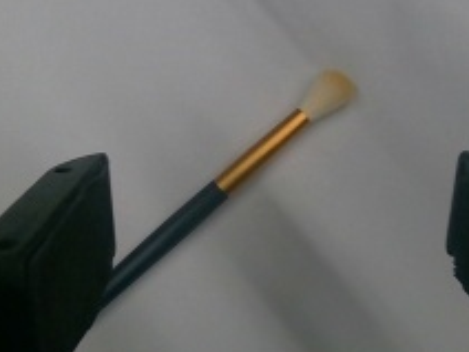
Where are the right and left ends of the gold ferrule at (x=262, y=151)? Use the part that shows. (x=304, y=114) and (x=220, y=187)
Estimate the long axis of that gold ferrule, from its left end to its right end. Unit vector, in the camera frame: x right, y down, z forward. x=0.76, y=-0.65, z=-0.01
